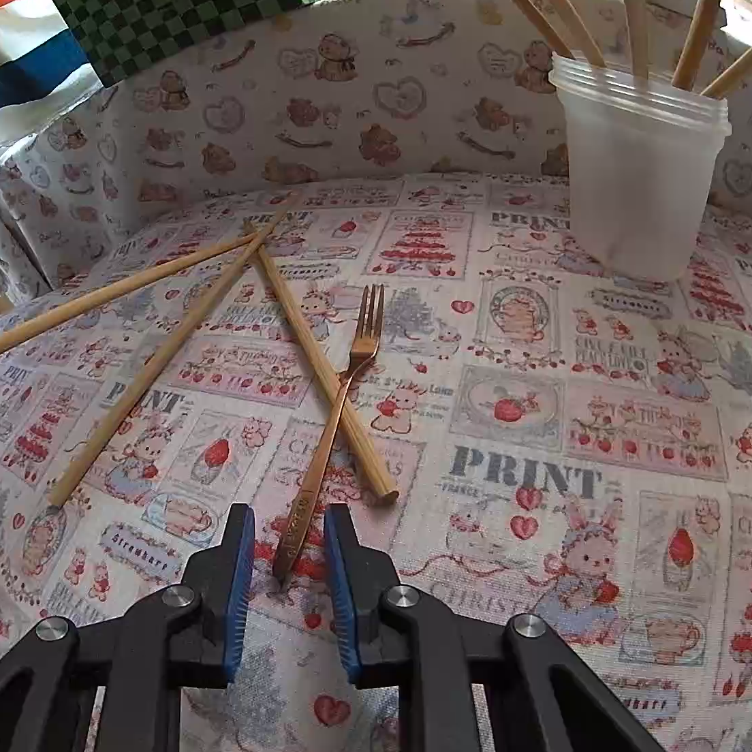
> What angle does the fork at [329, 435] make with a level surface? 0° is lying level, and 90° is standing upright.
1 degree
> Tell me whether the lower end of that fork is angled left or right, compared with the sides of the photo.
left
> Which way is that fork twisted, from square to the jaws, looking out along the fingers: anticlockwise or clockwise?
clockwise
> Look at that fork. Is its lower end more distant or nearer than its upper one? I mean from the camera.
nearer
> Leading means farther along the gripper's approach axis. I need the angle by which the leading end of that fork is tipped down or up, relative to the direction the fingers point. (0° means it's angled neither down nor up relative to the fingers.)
43 degrees up
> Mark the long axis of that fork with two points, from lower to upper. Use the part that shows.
[271, 584] and [383, 285]
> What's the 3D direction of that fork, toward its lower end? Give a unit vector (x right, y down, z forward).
x=-0.24, y=0.75, z=-0.62
